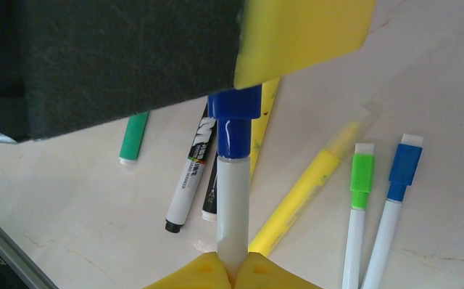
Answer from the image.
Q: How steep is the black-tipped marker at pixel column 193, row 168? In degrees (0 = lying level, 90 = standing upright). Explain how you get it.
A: Ends: upper column 214, row 106; lower column 171, row 232
Axis, lower to upper (right, down, forward): x=0.34, y=-0.94, z=-0.04
Up: x=-0.42, y=-0.12, z=-0.90
Result: 1 degree.
